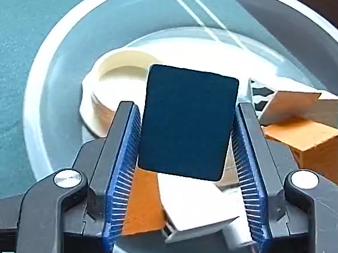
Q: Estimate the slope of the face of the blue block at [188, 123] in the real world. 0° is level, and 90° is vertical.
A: 50 degrees
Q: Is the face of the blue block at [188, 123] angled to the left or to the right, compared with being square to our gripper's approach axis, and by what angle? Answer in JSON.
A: {"direction": "left", "degrees": 5}
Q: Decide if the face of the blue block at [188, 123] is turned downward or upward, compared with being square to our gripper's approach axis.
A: Up
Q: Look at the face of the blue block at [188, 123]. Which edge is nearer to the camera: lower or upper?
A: The upper edge
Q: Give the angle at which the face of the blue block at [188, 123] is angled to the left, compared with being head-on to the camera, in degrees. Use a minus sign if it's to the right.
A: 3
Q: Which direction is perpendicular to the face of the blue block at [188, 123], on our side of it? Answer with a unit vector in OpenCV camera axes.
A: (-0.11, 0.35, -0.93)
